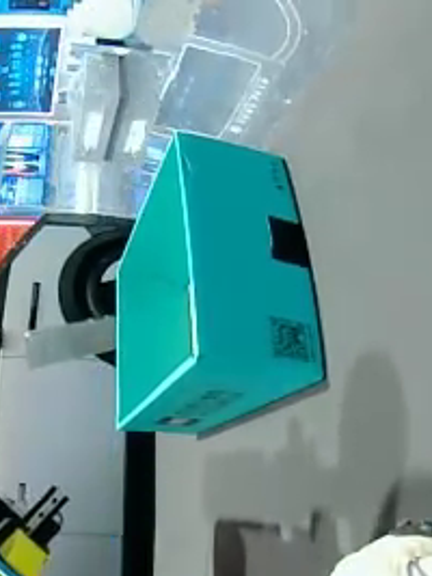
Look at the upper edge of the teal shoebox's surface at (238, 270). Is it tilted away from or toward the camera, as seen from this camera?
away

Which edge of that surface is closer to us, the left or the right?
left

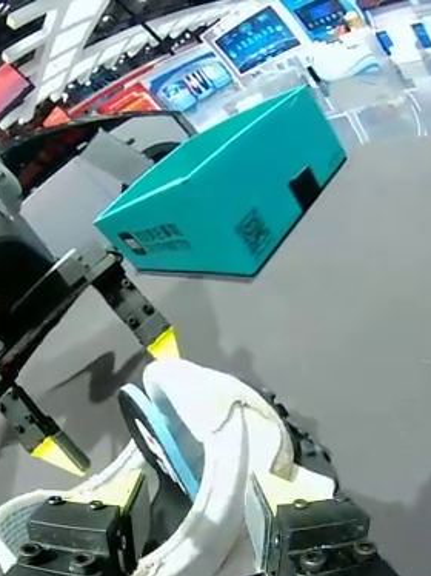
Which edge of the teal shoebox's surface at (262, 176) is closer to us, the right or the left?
left

